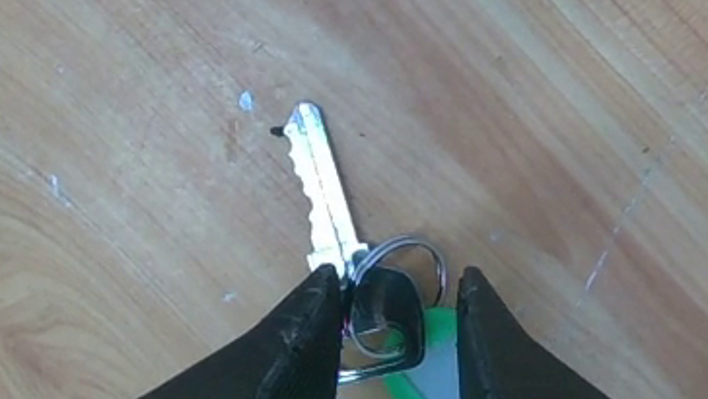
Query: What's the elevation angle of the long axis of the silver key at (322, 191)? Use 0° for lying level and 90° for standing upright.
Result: 2°
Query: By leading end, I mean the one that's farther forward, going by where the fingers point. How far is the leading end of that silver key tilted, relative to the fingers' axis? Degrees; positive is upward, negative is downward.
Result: 41
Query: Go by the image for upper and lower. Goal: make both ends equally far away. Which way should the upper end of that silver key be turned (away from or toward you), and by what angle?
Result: Turn it toward me by 1°
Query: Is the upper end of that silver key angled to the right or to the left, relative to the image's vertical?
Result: Left
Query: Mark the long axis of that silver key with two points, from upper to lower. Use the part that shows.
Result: (298, 103) and (346, 280)
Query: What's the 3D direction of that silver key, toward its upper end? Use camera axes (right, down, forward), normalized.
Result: x=-0.26, y=-0.97, z=-0.01
